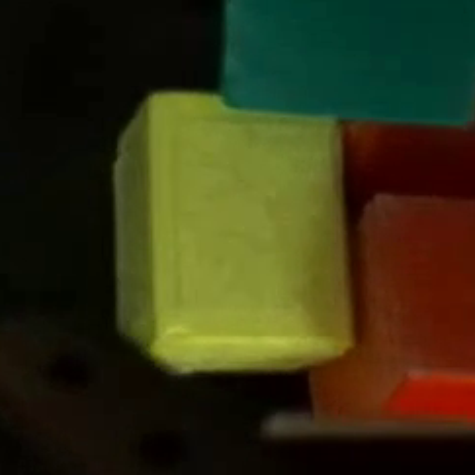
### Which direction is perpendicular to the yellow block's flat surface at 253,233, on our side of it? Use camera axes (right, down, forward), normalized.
[0.47, -0.23, -0.85]

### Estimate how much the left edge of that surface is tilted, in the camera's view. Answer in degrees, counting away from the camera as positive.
-30

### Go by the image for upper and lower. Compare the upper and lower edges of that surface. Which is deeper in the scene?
upper

